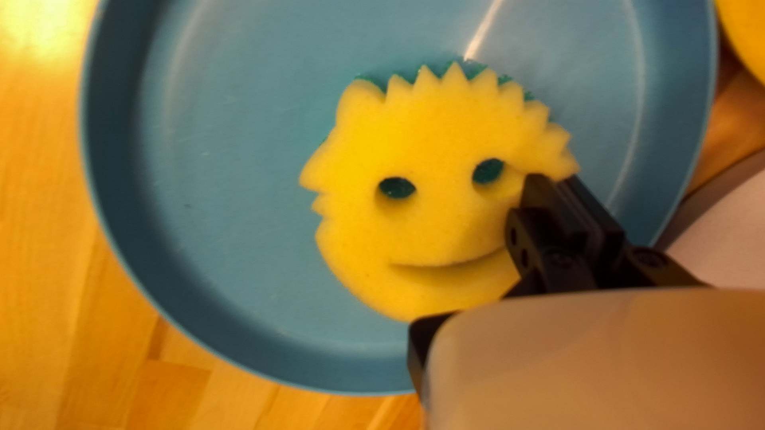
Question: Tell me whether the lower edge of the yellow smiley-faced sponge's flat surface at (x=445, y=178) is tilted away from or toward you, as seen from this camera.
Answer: Away.

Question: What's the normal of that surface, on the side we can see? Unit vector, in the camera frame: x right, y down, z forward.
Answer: x=0.02, y=0.40, z=-0.92

